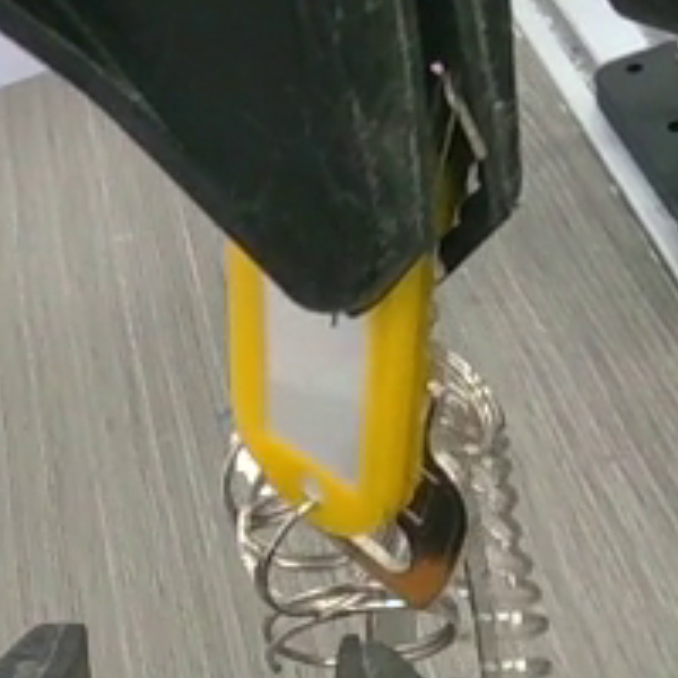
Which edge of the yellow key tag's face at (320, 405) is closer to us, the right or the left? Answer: right
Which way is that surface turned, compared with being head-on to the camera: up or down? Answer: down
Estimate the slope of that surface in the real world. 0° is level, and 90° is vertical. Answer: 75°
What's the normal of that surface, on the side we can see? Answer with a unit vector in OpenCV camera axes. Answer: (-0.66, 0.43, -0.61)
